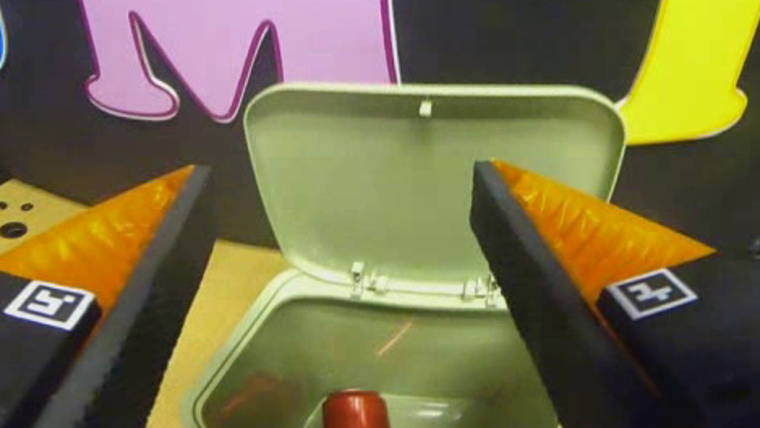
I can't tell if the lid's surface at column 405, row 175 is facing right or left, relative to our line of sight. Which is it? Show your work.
Normal (right, down, forward): [-0.19, 0.73, -0.66]
Result: Left.
